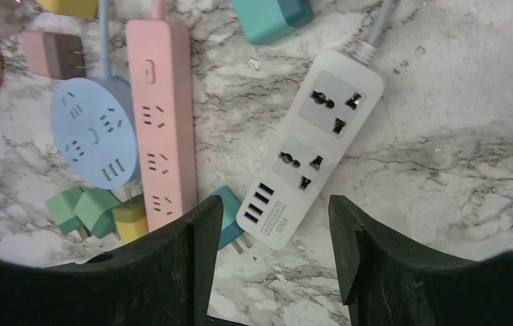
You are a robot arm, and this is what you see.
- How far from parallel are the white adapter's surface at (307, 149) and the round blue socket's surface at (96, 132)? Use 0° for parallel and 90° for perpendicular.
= 1 degree
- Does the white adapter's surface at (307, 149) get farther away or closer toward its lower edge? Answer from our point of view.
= farther away
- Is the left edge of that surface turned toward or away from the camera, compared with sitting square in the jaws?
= away from the camera
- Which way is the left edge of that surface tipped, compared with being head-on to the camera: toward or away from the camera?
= away from the camera
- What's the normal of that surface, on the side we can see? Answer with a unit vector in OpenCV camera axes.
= x=-0.44, y=0.30, z=-0.85
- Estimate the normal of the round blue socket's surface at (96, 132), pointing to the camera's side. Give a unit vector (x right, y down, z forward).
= x=-0.42, y=0.30, z=-0.86
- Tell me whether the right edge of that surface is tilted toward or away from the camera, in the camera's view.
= toward the camera
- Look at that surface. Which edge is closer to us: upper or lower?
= the upper edge
